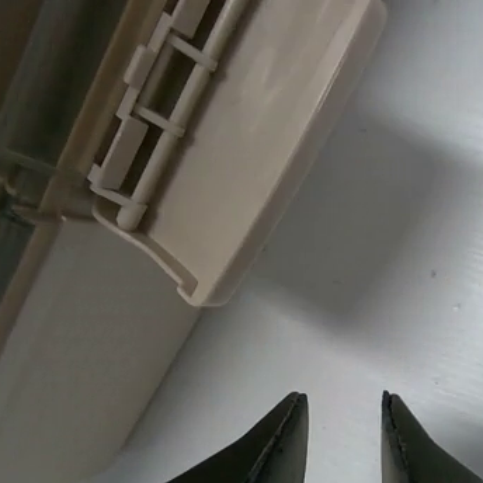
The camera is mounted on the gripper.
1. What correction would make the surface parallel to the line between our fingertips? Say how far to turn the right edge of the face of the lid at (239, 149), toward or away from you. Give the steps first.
Normal (right, down, forward): [-0.67, -0.15, -0.73]
Line between the fingertips: [0.98, -0.01, -0.22]
Result: turn it 29 degrees away from me
